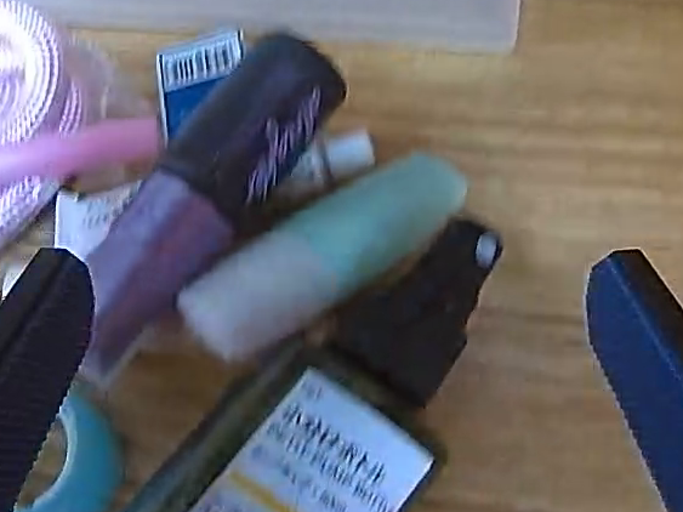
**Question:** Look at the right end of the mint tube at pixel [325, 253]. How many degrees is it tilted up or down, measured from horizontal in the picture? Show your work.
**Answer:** Ends: right [455, 164]; left [193, 339]
Result: Up by 34 degrees.

